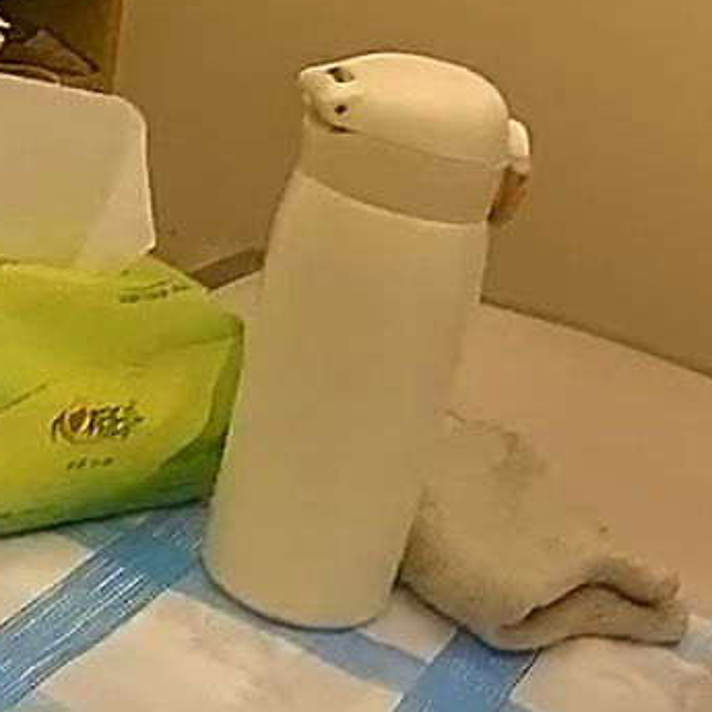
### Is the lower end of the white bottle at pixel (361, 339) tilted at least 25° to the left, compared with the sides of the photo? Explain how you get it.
Ends: lower (286, 621); upper (427, 57)
Result: Nope.

